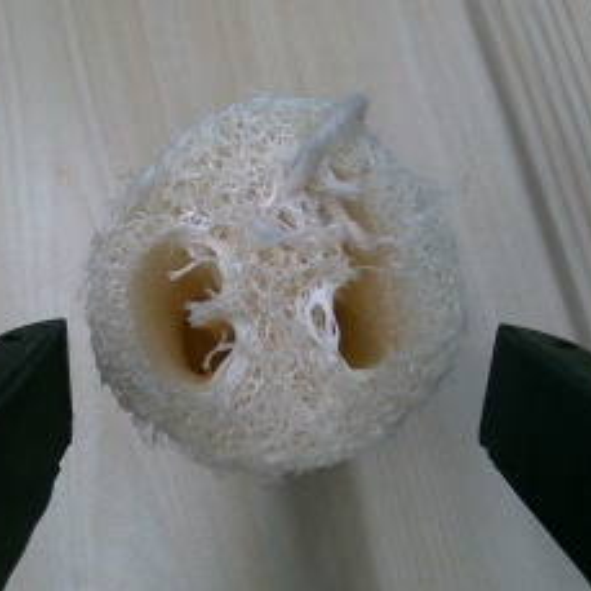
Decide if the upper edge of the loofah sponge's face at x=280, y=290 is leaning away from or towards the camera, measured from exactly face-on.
away from the camera

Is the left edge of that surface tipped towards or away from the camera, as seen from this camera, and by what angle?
0 degrees

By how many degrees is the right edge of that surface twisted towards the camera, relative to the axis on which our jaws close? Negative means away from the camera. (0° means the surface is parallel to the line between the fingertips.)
6

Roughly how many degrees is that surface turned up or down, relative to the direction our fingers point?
27 degrees up

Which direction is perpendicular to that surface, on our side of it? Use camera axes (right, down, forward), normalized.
x=0.02, y=-0.18, z=-0.98

